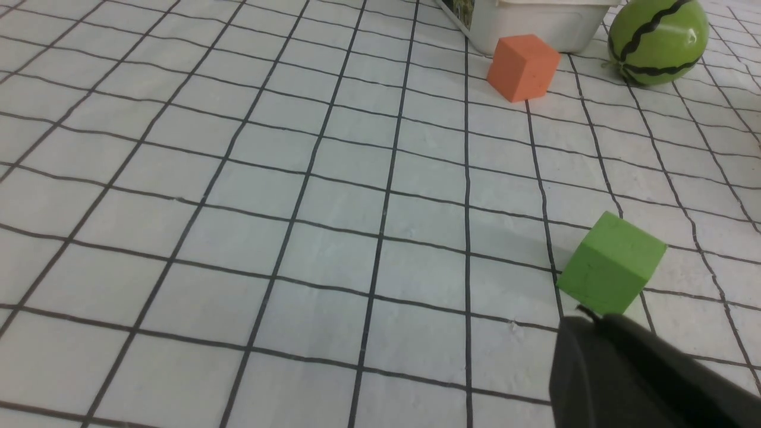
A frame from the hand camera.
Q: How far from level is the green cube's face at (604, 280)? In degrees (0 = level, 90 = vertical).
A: 88 degrees.
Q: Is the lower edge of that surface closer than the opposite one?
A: No.
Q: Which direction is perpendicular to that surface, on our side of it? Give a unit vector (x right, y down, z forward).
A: [-0.59, 0.46, -0.66]
